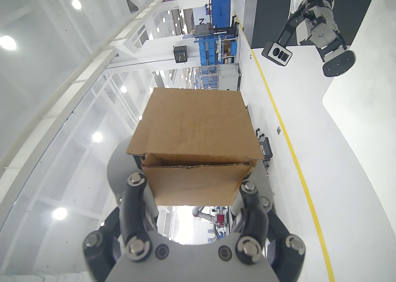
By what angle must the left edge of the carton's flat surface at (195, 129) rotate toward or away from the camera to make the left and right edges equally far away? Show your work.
Normal (right, down, forward): (0.04, -0.64, -0.77)
Result: turn it away from the camera by 2 degrees
